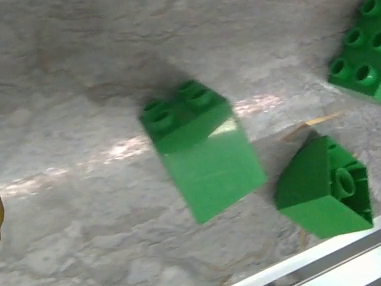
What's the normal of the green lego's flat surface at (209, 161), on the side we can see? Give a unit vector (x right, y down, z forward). x=0.29, y=0.34, z=-0.90
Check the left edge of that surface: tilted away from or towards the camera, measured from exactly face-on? towards
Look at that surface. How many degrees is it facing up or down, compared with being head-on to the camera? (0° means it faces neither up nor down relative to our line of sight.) down by 23°
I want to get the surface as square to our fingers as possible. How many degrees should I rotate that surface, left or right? turn it left by 18°
